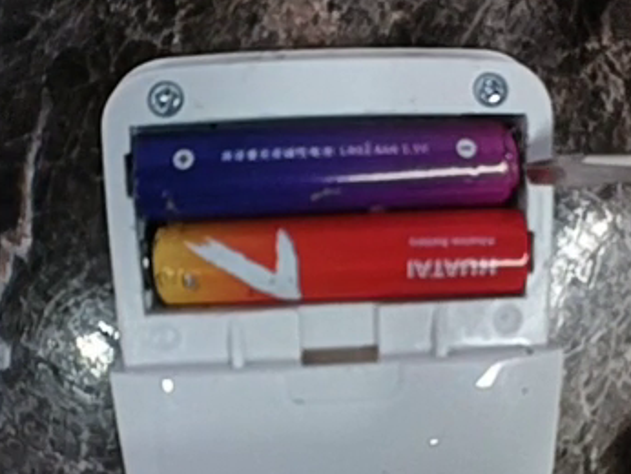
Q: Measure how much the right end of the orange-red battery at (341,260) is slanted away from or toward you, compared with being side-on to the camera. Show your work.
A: Ends: right (530,253); left (152,268)
Axis, left to right (right, down, forward): (1.00, -0.04, 0.02)
Result: 4° away from me
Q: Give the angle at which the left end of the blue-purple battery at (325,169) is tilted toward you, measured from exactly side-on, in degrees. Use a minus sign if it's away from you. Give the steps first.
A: Ends: left (132,181); right (519,163)
Axis, right to left (right, down, forward): (-1.00, 0.05, -0.04)
Result: 4
